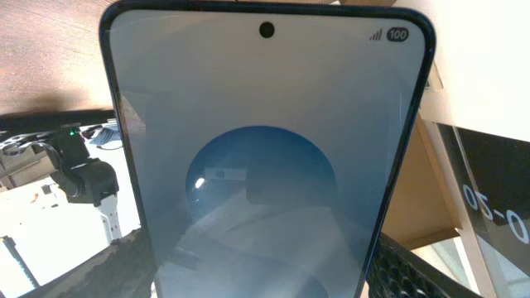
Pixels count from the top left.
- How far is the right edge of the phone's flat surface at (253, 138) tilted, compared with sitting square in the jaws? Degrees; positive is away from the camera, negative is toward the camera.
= 0
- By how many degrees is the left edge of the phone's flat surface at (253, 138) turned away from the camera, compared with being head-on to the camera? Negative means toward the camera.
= 3
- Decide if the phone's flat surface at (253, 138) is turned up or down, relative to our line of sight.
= down
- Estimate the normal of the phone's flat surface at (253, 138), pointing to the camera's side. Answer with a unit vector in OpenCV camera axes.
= x=-0.01, y=0.39, z=-0.92
